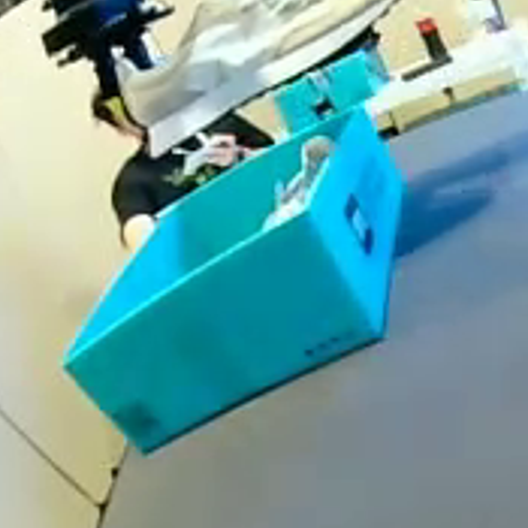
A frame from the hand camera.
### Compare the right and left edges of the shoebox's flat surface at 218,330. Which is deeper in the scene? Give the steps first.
Normal (right, down, forward): [-0.18, 0.49, -0.85]
Result: Left.

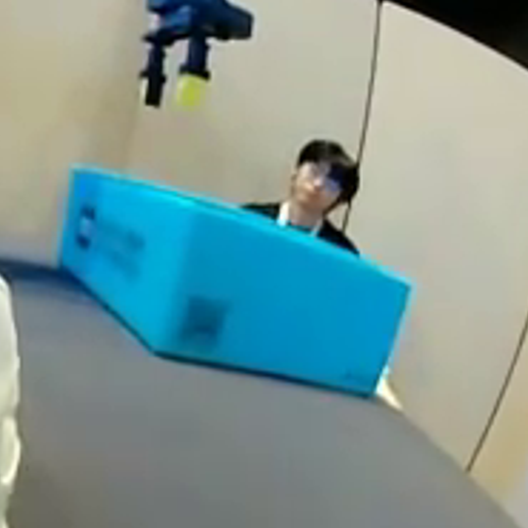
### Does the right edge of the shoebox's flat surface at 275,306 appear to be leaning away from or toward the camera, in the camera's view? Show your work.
Normal (right, down, forward): [0.53, 0.25, -0.81]
Result: Away.

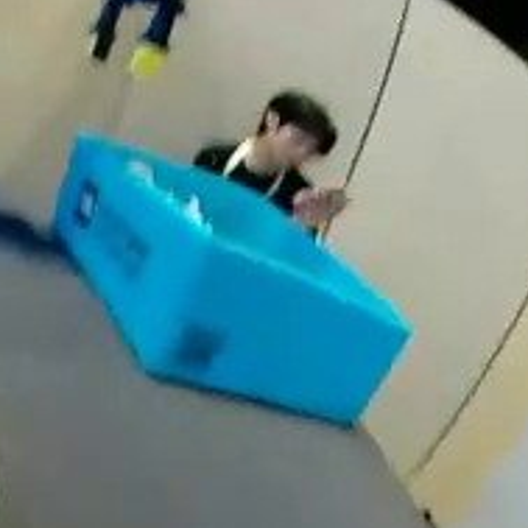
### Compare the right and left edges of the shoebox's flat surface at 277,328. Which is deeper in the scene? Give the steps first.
Normal (right, down, forward): [0.50, 0.42, -0.76]
Result: Right.

